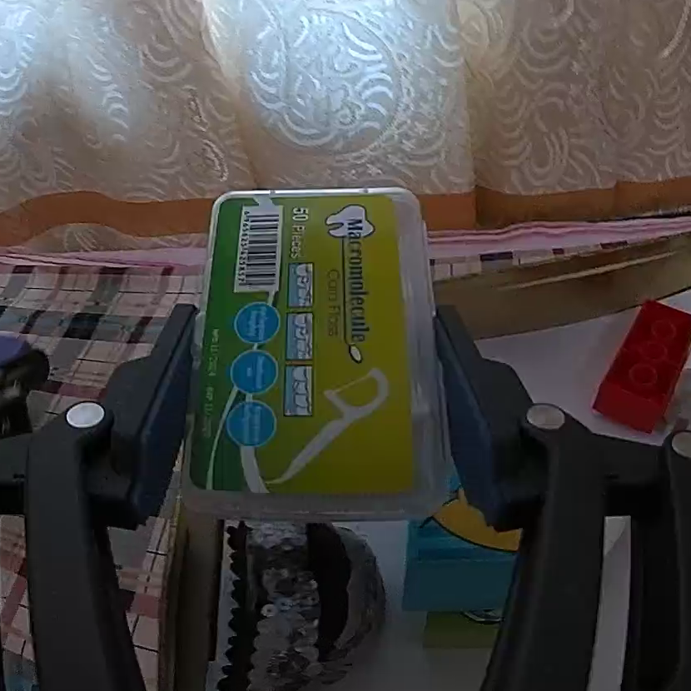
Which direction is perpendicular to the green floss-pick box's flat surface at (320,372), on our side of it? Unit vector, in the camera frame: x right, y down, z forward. (0.00, -0.34, -0.94)
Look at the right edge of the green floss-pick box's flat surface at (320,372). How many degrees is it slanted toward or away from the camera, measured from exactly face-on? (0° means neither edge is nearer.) Toward by 3°
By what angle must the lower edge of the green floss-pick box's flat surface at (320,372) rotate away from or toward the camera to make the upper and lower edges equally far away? Turn it away from the camera by 17°
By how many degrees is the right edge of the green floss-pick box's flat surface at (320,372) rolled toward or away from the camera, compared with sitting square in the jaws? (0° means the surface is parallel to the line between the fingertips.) Toward by 4°
